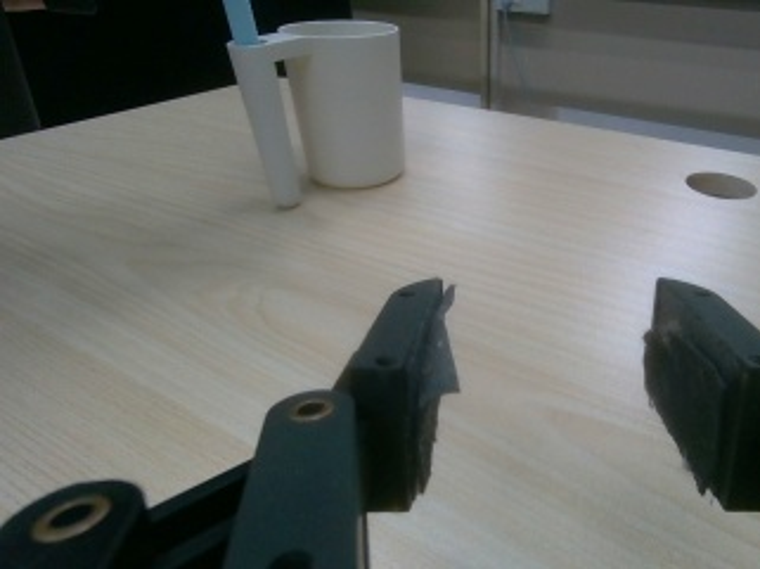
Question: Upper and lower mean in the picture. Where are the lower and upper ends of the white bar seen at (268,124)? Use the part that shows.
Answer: (290,206) and (244,34)

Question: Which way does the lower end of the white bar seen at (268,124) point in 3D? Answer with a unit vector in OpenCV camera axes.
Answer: [0.13, 0.79, 0.60]

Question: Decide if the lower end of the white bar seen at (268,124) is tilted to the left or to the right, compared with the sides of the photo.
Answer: Right.

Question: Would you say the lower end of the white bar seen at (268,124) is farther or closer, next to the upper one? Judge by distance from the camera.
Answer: Farther.

